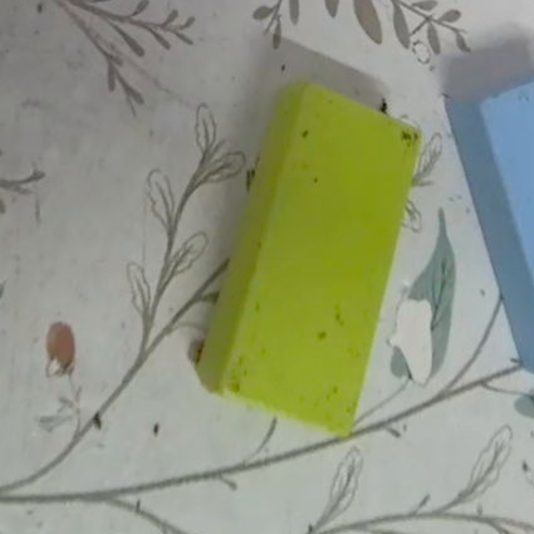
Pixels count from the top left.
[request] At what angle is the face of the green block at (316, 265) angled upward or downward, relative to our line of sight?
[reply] down by 6 degrees
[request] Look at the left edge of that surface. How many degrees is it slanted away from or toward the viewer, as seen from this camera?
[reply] toward by 23 degrees
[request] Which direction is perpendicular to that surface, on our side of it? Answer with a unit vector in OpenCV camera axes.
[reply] (0.34, 0.10, -0.93)
